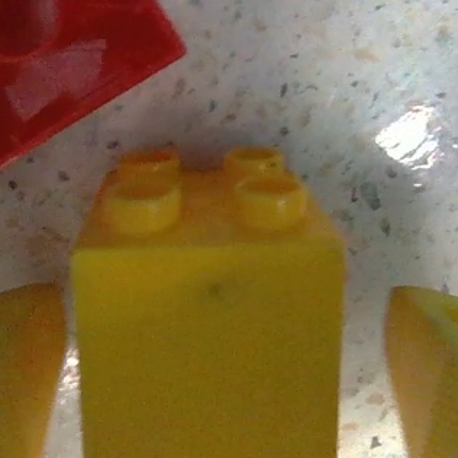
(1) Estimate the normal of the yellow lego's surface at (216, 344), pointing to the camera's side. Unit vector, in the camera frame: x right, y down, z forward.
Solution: [0.10, 0.36, -0.93]
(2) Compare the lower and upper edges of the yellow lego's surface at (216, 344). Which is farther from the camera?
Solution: lower
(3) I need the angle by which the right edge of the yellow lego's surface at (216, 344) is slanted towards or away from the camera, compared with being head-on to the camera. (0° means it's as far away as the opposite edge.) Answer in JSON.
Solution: {"direction": "away", "degrees": 5}
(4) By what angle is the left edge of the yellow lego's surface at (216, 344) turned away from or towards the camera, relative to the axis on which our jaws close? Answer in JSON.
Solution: {"direction": "towards", "degrees": 5}
